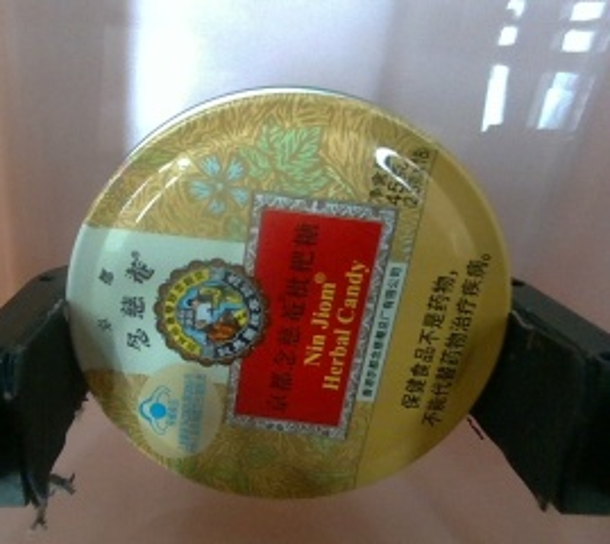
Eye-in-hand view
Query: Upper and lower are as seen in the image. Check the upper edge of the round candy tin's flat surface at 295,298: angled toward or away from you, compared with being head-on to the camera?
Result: Toward me
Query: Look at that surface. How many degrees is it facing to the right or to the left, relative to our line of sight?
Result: To the right by 5 degrees
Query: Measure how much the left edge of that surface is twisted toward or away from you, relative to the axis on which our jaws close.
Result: Away from me by 3 degrees
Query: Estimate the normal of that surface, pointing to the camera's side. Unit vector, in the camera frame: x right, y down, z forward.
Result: (0.11, 0.29, -0.95)
